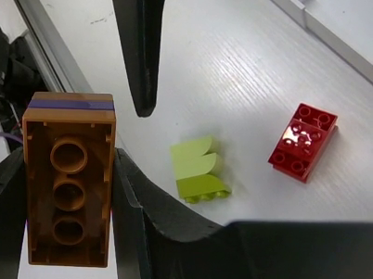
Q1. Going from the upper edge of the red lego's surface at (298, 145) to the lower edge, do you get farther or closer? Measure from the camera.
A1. Closer.

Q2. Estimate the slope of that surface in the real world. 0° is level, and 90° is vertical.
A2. 1 degree.

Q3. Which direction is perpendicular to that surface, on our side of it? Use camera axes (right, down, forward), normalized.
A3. [-0.33, -0.20, -0.92]

